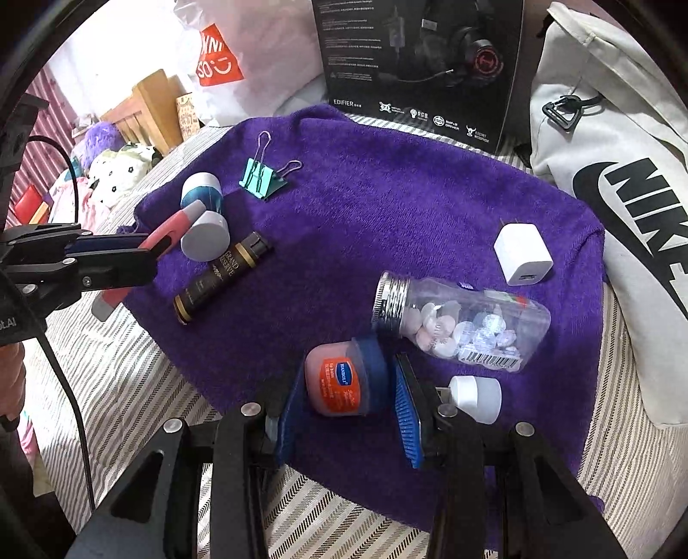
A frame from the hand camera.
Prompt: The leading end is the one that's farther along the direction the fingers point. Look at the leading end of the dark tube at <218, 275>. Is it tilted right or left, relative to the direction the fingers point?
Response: right

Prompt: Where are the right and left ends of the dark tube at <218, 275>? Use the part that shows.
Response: <265, 238> and <174, 315>

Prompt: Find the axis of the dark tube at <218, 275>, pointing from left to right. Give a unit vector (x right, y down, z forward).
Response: [0.74, -0.62, 0.26]

